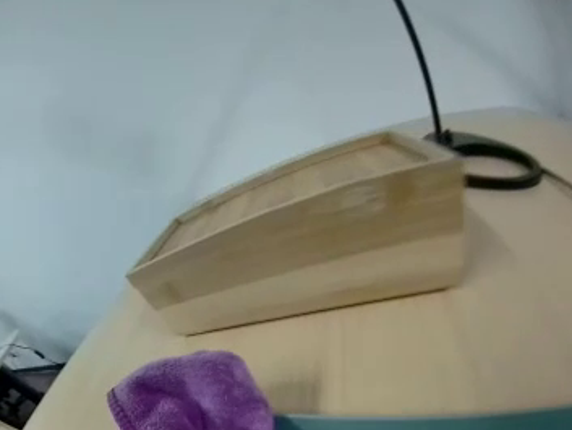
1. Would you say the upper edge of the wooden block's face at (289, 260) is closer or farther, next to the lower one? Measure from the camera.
closer
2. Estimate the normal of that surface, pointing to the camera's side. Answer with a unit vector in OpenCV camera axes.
x=-0.01, y=0.32, z=-0.95
